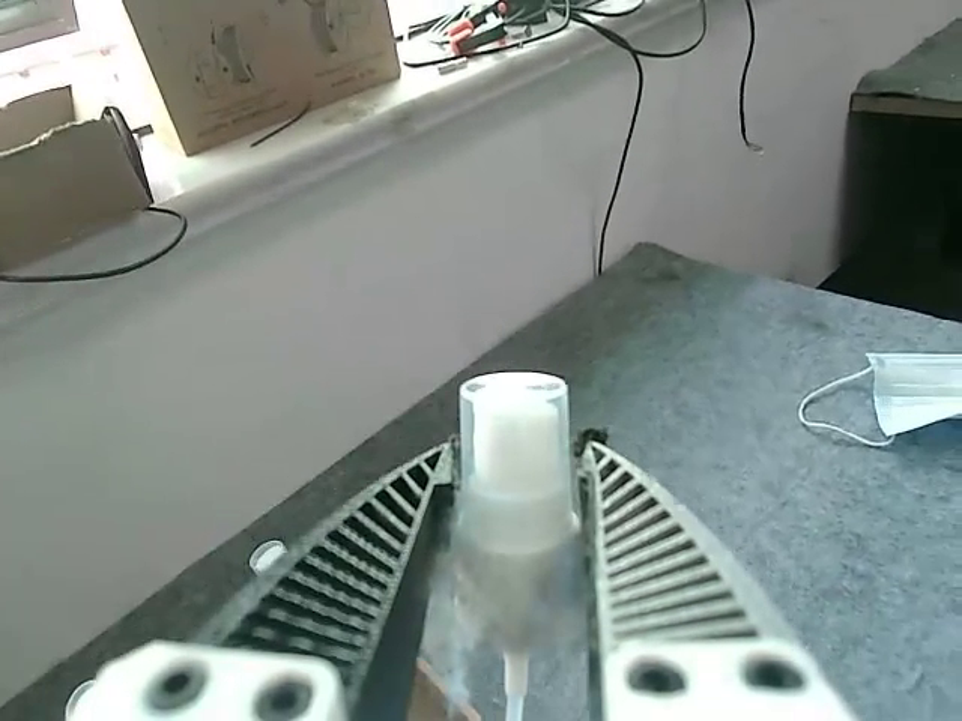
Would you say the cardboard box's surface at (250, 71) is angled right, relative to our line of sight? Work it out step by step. Normal (right, down, forward): x=0.67, y=0.37, z=-0.65
Result: Yes
